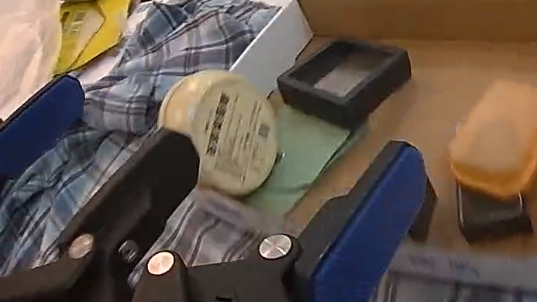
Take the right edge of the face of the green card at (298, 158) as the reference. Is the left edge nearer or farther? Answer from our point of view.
farther
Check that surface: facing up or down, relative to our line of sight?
up
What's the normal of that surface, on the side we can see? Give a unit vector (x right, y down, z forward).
x=-0.53, y=-0.58, z=-0.62
